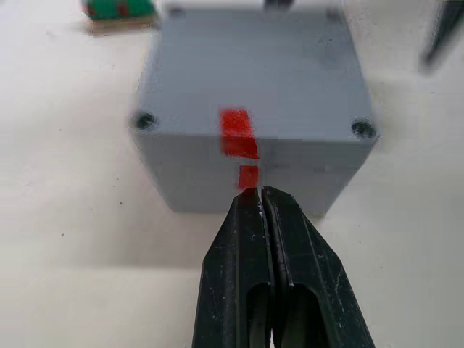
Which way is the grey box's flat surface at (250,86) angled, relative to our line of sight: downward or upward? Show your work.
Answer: Normal (right, down, forward): [0.00, -0.52, -0.86]
Result: Upward
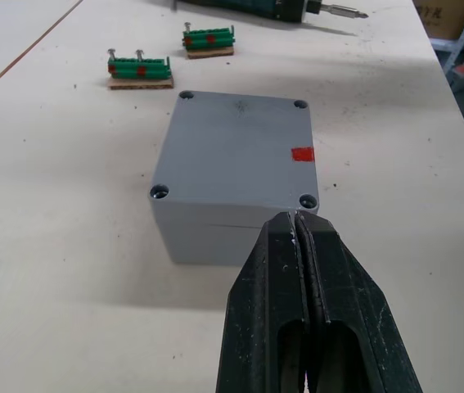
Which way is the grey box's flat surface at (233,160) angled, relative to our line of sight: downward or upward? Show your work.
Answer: Normal (right, down, forward): [0.02, -0.63, -0.78]
Result: Upward
